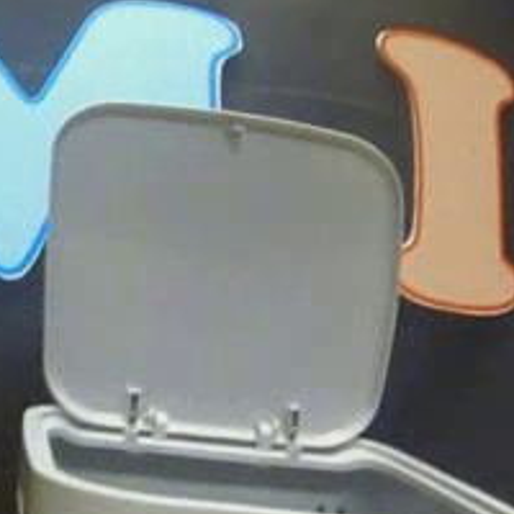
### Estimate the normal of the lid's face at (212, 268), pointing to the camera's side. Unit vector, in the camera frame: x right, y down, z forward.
(0.27, 0.06, -0.96)

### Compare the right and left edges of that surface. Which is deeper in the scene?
right

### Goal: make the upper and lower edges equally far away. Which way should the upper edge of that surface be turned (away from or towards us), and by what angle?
turn it 5° away from us

